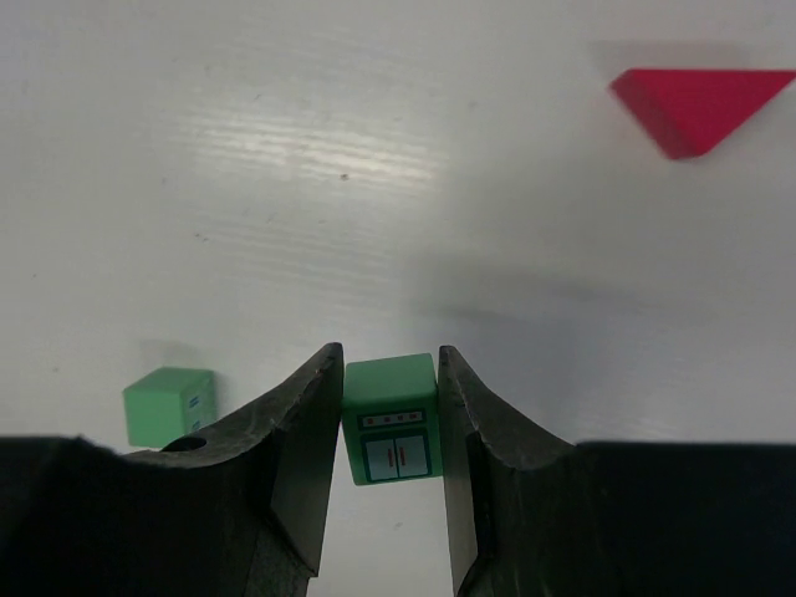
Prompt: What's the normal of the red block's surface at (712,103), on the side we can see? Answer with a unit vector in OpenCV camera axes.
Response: x=-0.11, y=0.33, z=-0.94

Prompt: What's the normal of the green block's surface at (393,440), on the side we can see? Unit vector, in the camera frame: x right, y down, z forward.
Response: x=0.09, y=0.32, z=-0.94

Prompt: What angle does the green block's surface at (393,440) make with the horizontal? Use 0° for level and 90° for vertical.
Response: 14 degrees.

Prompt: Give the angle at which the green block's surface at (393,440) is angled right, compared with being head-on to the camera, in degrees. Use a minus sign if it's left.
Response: 6

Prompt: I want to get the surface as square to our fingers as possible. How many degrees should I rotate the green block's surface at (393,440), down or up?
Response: Turn it down by 32 degrees.

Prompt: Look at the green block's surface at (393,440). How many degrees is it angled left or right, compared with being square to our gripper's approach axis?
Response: Right by 8 degrees.

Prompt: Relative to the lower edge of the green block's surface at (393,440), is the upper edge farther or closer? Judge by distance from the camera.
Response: Closer.

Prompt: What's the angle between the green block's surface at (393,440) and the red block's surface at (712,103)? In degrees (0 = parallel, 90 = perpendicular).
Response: 12 degrees.

